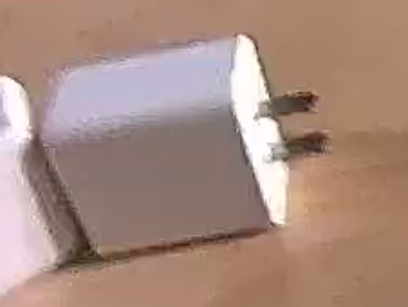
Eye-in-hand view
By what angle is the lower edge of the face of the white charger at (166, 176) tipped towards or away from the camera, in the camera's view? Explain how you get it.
Normal (right, down, forward): x=-0.15, y=0.61, z=-0.78
Result: Away from the camera by 39°
